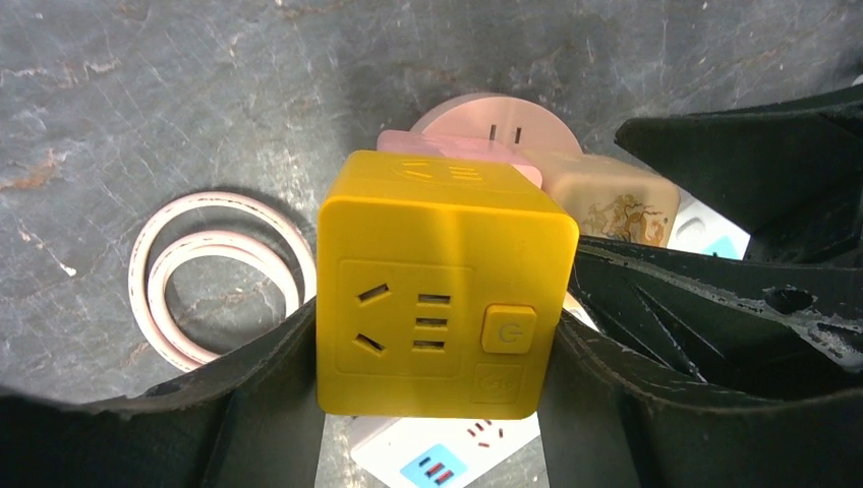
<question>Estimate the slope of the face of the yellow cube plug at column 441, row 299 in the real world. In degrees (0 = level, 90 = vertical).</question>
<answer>4 degrees</answer>
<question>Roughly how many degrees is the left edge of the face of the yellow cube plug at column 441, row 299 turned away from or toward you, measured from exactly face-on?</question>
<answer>5 degrees toward</answer>
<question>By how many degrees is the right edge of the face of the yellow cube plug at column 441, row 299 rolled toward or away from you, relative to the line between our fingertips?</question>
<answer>4 degrees away</answer>
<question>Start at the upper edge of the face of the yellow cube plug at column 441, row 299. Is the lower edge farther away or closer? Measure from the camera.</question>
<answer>farther away</answer>
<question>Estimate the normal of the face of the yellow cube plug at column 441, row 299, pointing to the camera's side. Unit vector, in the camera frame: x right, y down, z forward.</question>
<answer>[0.06, 0.36, -0.93]</answer>
